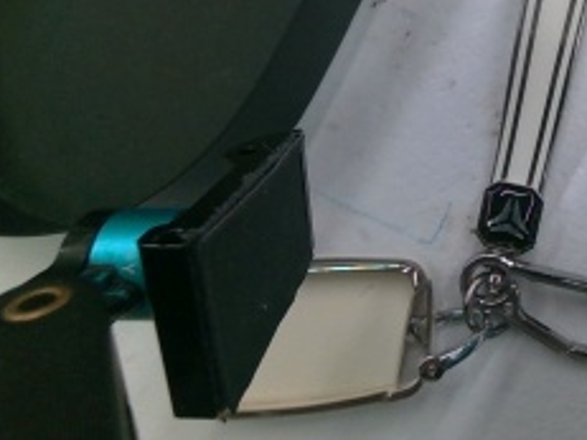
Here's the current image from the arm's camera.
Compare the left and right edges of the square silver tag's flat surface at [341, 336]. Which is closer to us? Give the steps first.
Normal (right, down, forward): (-0.42, -0.01, -0.91)
Result: The right edge.
